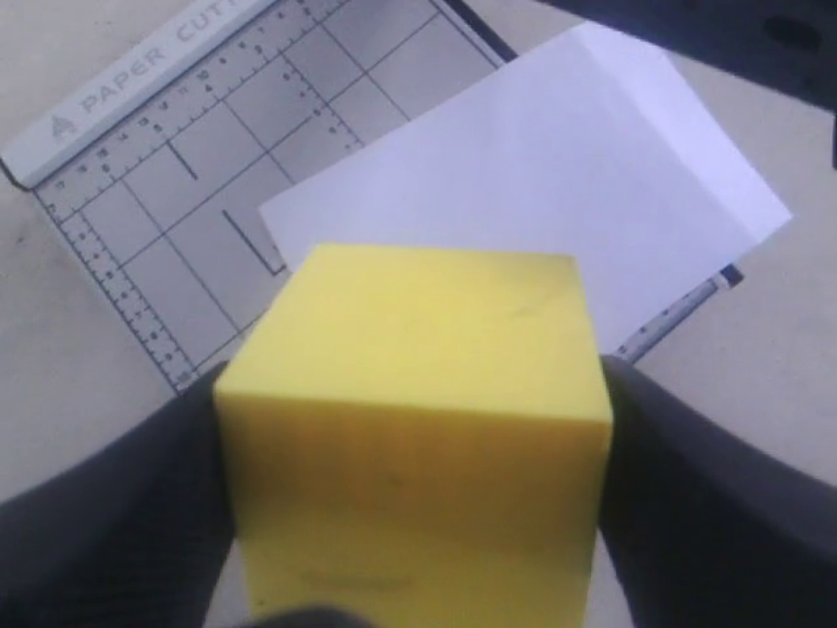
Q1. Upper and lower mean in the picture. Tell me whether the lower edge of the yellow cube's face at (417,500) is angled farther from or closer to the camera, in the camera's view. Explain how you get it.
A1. Normal (right, down, forward): x=-0.09, y=0.43, z=-0.90
Result: Farther from the camera.

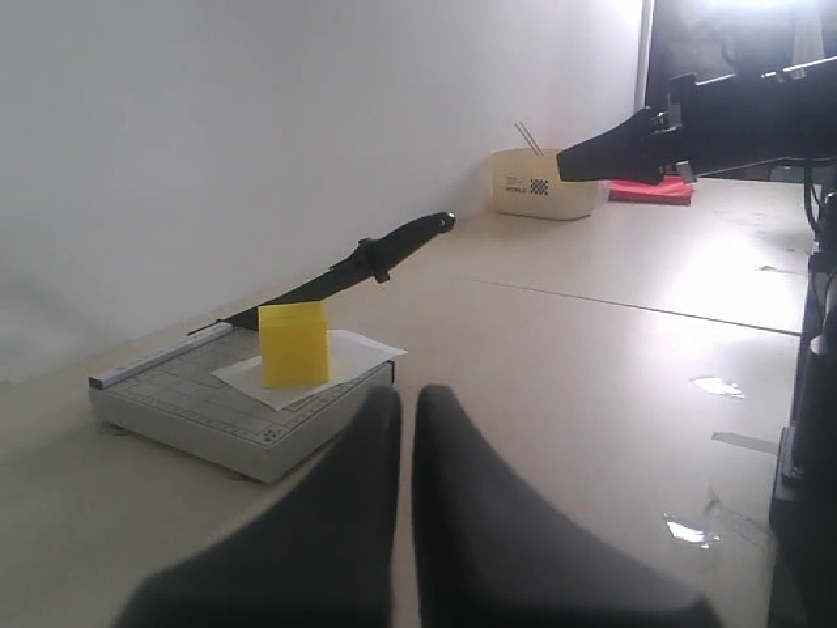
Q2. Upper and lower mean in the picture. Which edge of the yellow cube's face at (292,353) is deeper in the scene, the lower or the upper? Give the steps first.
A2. Normal (right, down, forward): x=0.25, y=0.35, z=-0.90
Result: The lower edge.

